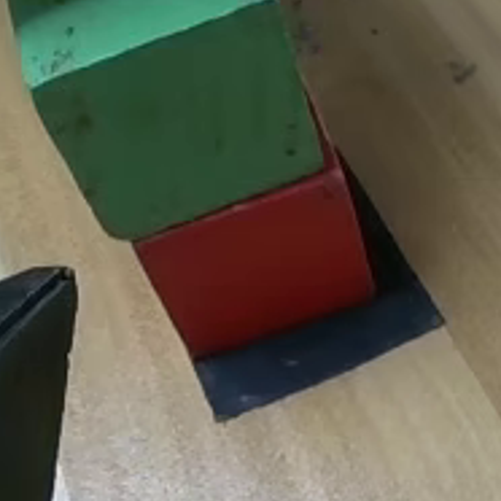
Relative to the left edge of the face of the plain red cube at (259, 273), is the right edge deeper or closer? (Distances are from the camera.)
Deeper.
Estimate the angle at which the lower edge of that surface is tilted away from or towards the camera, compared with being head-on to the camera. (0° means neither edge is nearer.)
Away from the camera by 47 deg.
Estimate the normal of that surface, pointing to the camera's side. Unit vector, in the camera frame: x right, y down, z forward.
[0.24, 0.69, -0.68]
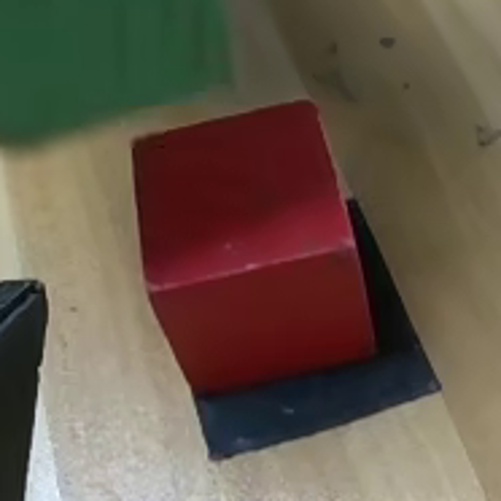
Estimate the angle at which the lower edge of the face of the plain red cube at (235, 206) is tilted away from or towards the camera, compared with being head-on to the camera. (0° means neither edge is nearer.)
Towards the camera by 37 deg.
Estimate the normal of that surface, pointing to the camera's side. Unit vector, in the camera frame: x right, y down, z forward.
[-0.15, -0.56, -0.81]
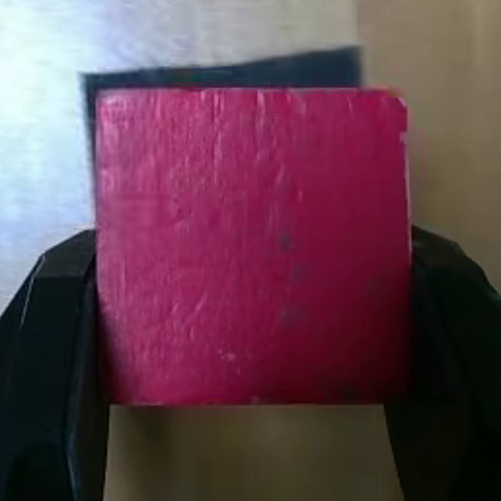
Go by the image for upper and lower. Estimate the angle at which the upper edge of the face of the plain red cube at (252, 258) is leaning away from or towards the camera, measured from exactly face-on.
Towards the camera by 2 deg.
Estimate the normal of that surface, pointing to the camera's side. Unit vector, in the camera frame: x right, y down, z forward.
[0.11, 0.02, -0.99]
